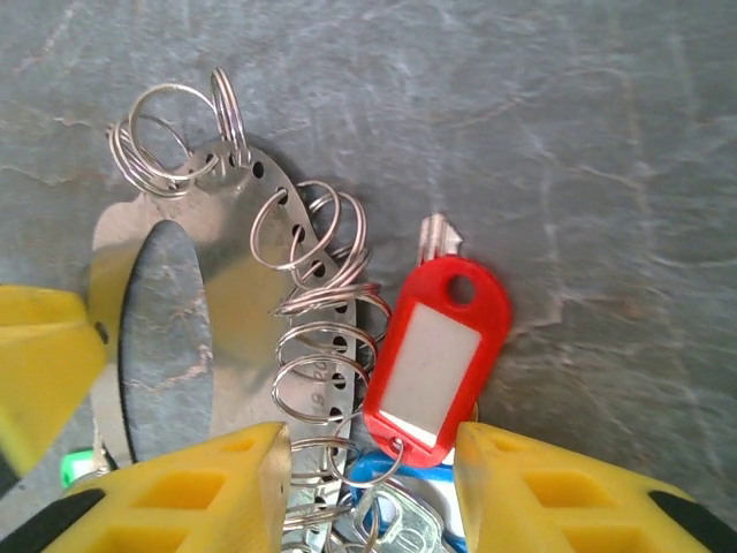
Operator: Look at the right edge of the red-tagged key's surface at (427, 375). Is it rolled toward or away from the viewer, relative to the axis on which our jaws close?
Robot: toward
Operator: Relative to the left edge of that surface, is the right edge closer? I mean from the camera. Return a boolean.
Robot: true
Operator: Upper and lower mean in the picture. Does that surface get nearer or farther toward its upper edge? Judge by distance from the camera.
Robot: nearer
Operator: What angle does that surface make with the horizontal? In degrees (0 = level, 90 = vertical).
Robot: 6°
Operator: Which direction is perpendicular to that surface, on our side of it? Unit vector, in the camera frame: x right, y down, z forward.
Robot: x=-0.46, y=0.14, z=-0.87
